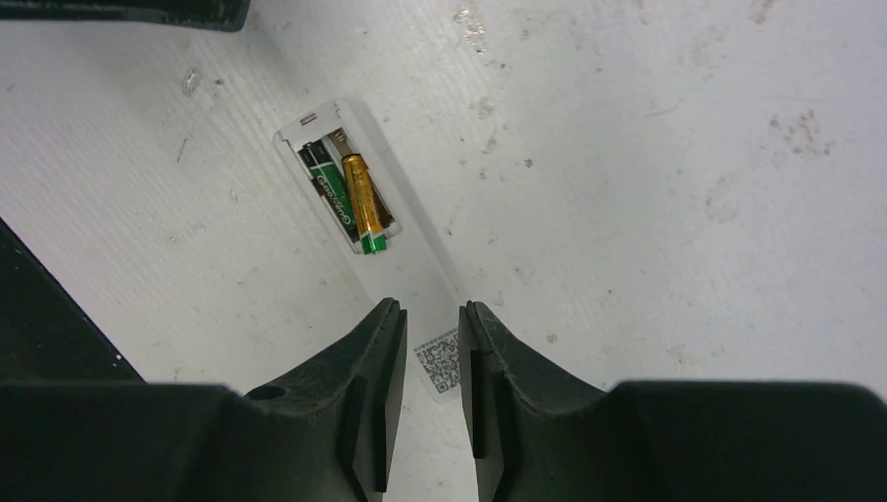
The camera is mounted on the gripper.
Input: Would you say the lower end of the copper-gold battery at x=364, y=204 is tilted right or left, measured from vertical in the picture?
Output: Right
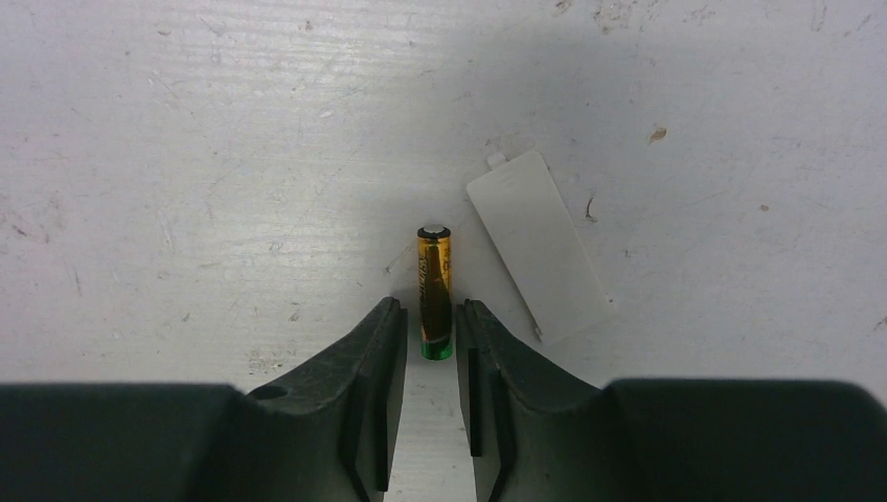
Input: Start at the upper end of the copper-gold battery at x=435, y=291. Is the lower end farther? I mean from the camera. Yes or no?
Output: Yes
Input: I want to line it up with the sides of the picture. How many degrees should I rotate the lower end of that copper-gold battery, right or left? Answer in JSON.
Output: {"turn": "left", "degrees": 2}
